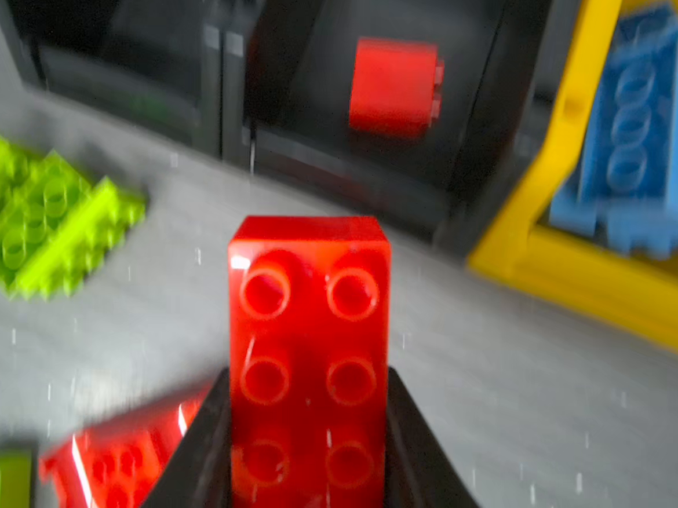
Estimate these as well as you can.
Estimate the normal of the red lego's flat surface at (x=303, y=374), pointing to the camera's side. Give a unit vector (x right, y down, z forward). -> (0.04, 0.22, -0.97)
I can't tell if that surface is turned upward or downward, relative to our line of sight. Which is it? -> Down
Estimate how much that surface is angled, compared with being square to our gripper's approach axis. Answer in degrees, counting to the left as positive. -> 1
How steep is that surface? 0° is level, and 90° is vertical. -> 13 deg
